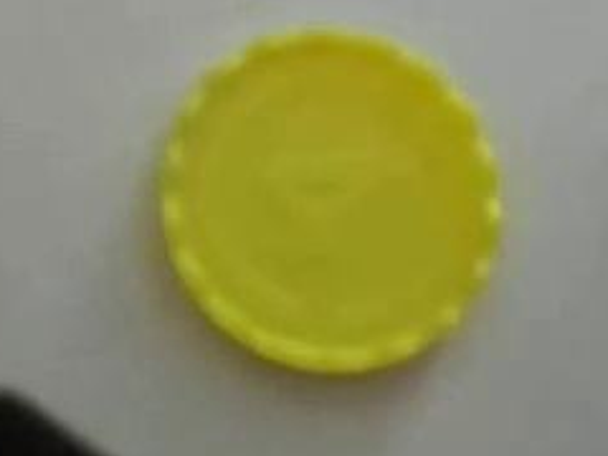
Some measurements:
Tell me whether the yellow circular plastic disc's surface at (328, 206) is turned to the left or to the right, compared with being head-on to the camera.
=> Right
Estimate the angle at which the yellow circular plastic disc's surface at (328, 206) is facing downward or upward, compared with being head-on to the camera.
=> 4 degrees up
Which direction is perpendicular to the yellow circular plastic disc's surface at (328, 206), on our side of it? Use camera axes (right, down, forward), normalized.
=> (0.16, -0.06, -0.99)
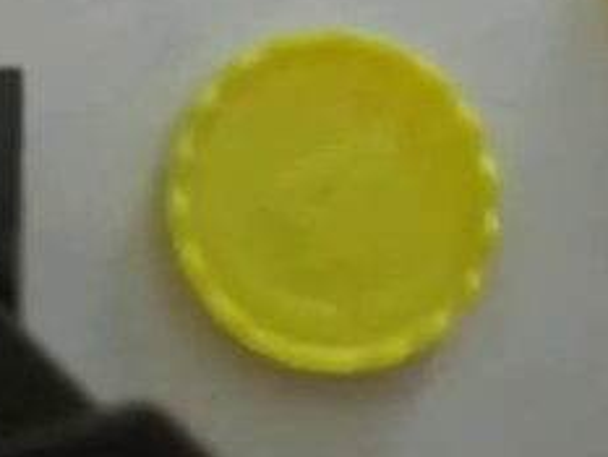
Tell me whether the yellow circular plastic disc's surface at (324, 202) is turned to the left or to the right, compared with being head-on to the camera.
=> Right
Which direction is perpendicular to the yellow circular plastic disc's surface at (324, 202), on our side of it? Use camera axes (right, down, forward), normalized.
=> (0.25, -0.02, -0.97)
